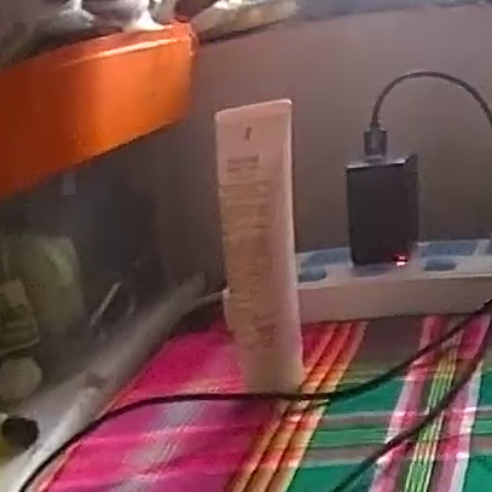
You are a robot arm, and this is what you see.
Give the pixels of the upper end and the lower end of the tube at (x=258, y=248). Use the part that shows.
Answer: (x=256, y=102) and (x=273, y=395)
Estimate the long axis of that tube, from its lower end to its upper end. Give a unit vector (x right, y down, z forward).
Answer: [-0.13, -0.98, -0.16]
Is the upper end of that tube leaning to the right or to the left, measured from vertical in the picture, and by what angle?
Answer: left by 3 degrees
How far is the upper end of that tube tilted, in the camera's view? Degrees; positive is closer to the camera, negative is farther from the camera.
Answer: 10
